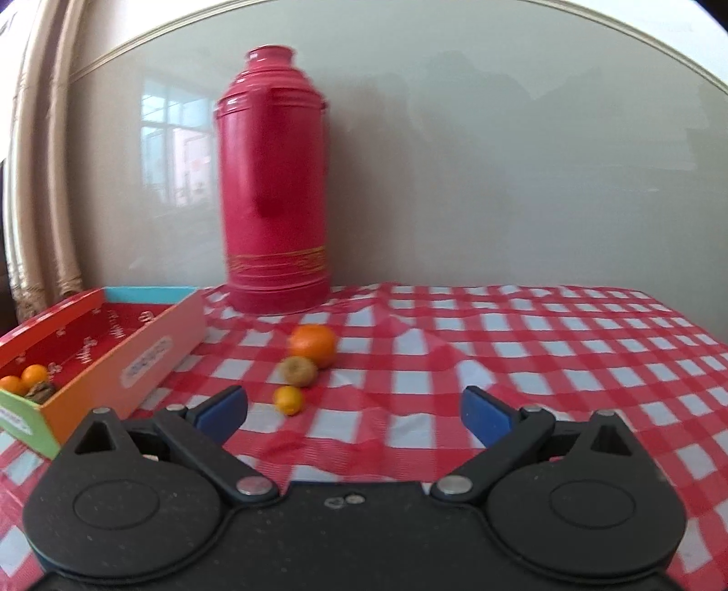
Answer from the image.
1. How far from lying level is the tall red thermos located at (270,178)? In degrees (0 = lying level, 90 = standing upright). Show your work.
Ends: upper (271,44); lower (279,314)
Axis, lower to upper (right, down, forward): x=0.01, y=-0.93, z=-0.36
Up: x=-0.02, y=-0.94, z=-0.34
Result: 88 degrees
